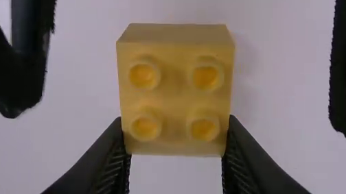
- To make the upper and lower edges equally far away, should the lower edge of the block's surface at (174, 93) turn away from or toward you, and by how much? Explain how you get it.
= Normal (right, down, forward): (-0.04, 0.45, -0.89)
Result: turn it toward me by 26 degrees
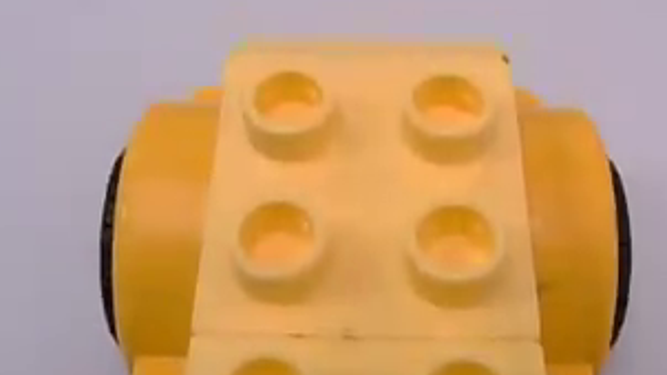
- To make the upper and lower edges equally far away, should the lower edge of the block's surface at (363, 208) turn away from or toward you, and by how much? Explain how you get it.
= Normal (right, down, forward): (-0.03, -0.54, -0.84)
Result: turn it away from me by 31 degrees
